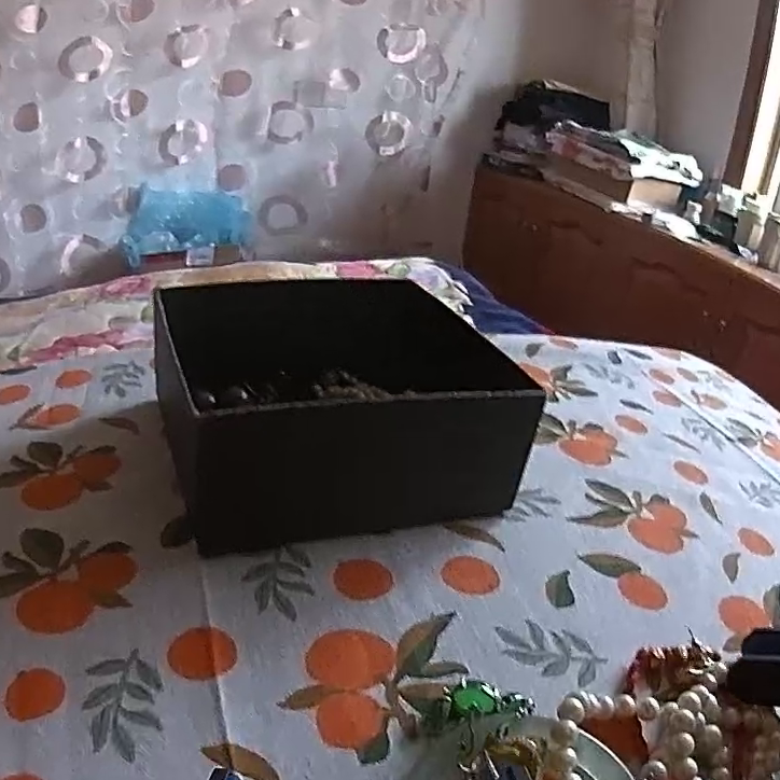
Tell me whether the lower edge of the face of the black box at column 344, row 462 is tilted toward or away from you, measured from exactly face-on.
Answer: Away.
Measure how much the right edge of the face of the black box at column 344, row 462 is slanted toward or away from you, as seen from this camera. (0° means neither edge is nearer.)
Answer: Away by 23 degrees.
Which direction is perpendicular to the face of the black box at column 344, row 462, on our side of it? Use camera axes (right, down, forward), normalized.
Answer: x=0.38, y=0.46, z=-0.80
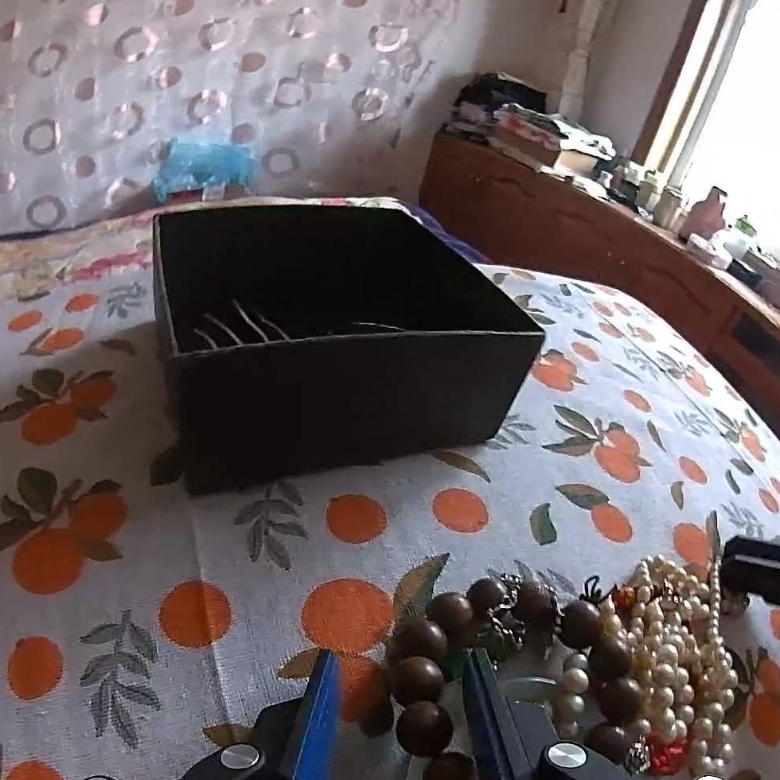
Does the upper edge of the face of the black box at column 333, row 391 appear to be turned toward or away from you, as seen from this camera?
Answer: Toward.
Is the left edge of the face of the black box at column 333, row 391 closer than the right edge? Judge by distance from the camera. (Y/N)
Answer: Y
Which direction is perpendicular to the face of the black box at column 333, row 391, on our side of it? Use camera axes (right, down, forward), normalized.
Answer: x=0.41, y=0.62, z=-0.67
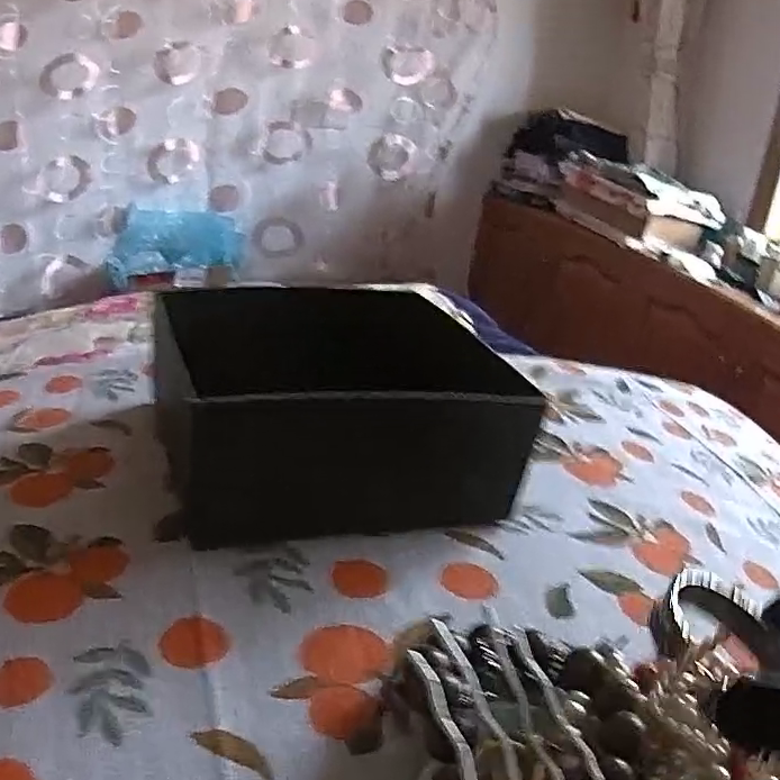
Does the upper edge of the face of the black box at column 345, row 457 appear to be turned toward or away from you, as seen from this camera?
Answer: Toward.
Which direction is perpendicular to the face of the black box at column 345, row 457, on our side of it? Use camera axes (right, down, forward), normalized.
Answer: x=0.37, y=0.43, z=-0.82
